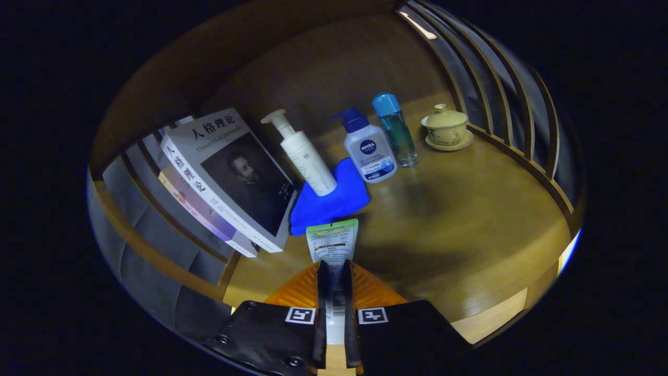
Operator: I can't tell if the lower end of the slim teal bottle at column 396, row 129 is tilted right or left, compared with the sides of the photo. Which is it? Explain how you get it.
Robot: Ends: lower column 409, row 166; upper column 380, row 93
Result: Right
